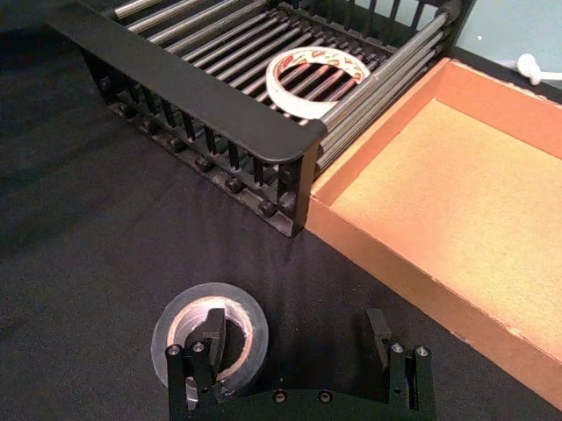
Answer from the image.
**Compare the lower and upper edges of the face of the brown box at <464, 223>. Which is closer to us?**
Lower.

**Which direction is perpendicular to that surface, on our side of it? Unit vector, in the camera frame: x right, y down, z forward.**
x=0.01, y=-0.58, z=-0.81

